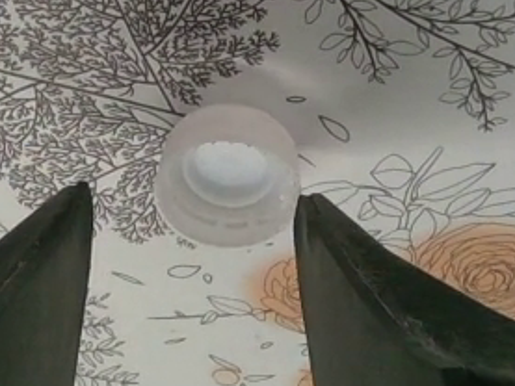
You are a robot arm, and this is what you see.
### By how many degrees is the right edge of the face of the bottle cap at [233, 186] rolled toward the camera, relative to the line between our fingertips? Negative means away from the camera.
0

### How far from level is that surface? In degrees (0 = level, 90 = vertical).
11 degrees

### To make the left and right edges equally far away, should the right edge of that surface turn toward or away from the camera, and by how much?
turn it 2 degrees toward the camera

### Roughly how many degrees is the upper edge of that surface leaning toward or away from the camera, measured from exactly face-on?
31 degrees toward the camera

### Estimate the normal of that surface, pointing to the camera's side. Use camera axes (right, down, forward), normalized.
(0.06, 0.52, -0.85)

